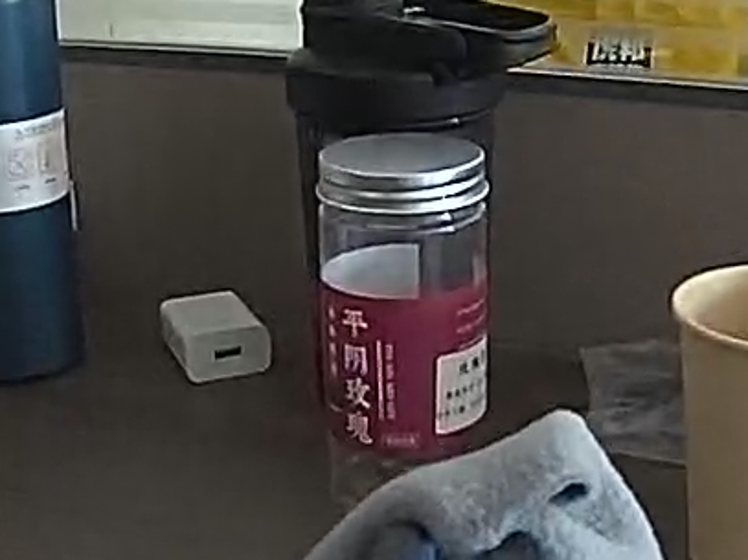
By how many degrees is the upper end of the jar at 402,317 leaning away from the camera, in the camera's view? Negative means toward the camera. -16
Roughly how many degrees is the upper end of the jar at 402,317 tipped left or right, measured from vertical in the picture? 1° left
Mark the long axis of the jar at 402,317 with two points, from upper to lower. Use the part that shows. 398,132 and 407,502
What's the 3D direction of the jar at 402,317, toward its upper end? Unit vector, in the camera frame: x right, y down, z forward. (-0.03, -0.97, -0.24)
